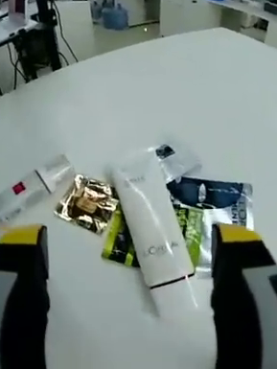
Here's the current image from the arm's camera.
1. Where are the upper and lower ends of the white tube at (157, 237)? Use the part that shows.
(136, 155) and (177, 316)
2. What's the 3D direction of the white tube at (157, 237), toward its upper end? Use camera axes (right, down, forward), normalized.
(-0.20, -0.84, 0.51)
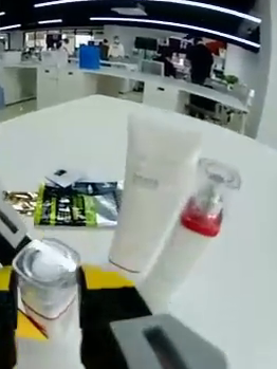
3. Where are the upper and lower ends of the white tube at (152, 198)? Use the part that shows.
(170, 117) and (125, 277)
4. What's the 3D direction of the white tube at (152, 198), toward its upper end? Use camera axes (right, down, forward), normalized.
(0.19, -0.87, -0.46)
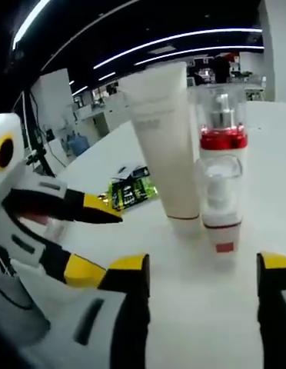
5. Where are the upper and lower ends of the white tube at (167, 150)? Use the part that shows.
(151, 67) and (189, 233)
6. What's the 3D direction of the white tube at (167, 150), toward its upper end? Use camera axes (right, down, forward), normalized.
(-0.31, -0.82, -0.48)
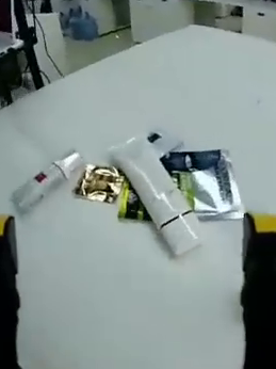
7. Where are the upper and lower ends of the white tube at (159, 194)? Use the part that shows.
(126, 139) and (192, 248)
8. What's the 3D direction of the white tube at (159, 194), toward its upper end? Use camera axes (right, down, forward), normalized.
(-0.39, -0.73, 0.57)
